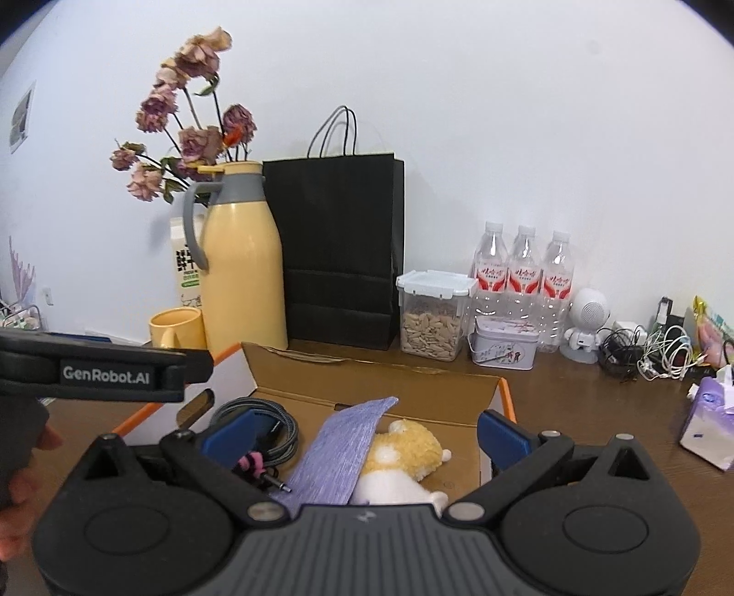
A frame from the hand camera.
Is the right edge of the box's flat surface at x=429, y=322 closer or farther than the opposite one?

Closer

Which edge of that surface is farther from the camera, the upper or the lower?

Lower

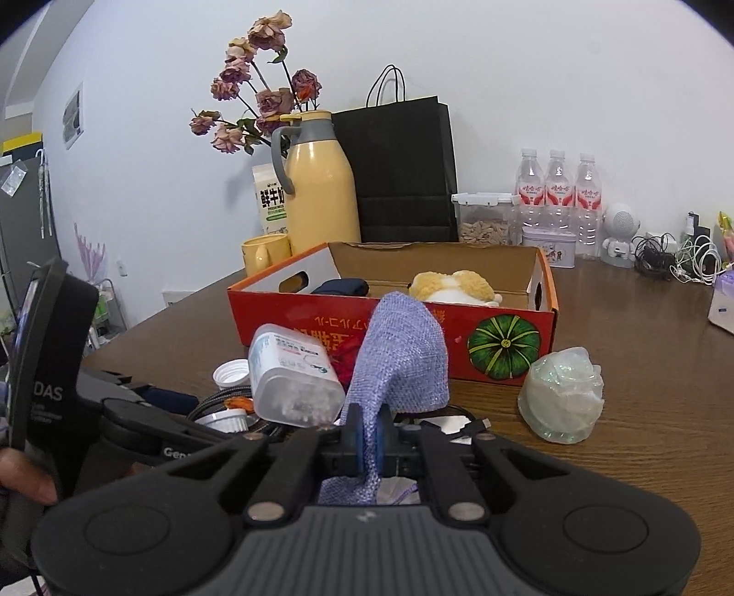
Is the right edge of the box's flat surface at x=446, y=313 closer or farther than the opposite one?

Closer

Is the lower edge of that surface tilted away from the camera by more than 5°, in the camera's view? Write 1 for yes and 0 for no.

1

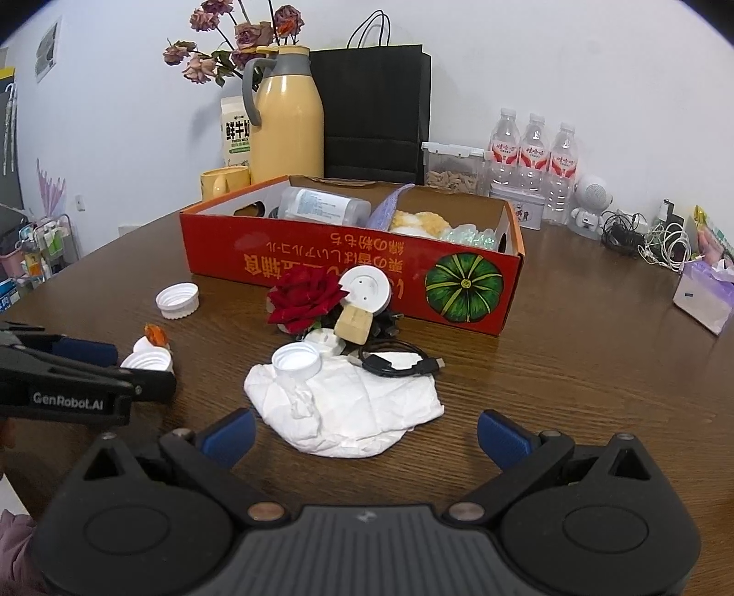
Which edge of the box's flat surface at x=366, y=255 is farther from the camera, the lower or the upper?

Lower

